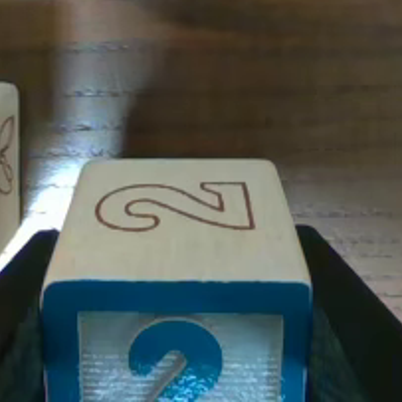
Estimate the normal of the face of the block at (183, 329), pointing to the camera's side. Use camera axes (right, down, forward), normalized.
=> [0.03, 0.38, -0.93]
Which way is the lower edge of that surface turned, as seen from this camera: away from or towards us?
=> Away.
